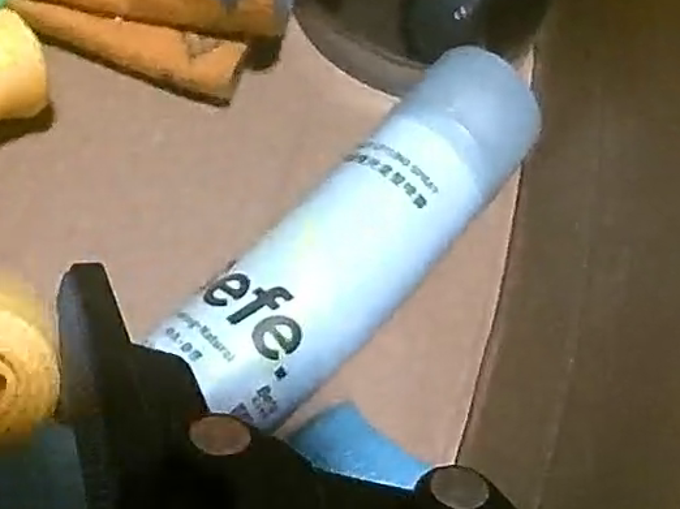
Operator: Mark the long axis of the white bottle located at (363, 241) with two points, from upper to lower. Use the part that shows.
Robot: (505, 61) and (204, 406)
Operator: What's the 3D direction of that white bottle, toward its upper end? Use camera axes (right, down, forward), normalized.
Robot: [0.62, -0.67, 0.40]
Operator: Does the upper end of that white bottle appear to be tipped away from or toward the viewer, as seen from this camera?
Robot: Away from the viewer
